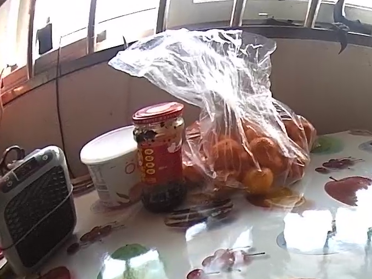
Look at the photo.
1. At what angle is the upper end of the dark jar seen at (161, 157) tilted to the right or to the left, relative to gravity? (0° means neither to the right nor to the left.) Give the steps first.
Ends: upper (159, 103); lower (166, 211)
Axis, lower to upper (right, down, forward): x=-0.07, y=-0.94, z=-0.33
Up: x=-0.11, y=-0.93, z=-0.34
Result: right by 2°
